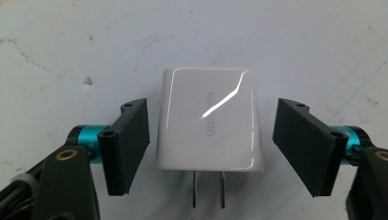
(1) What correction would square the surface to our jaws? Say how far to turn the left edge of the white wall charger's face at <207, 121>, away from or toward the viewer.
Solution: Turn it toward the viewer by 1 degree
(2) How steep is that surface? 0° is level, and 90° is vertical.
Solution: 2 degrees
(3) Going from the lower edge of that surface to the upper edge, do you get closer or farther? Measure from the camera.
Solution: Farther
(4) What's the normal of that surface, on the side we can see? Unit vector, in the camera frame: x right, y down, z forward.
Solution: x=-0.01, y=-0.28, z=-0.96
